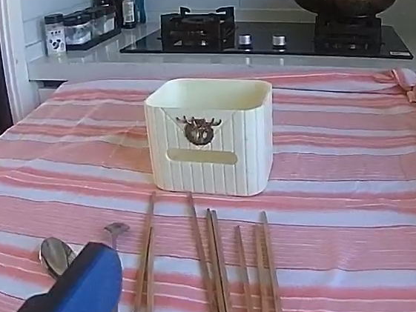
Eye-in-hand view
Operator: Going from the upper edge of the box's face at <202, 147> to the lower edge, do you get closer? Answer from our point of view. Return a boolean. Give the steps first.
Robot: Normal (right, down, forward): (-0.26, 0.44, -0.86)
Result: false
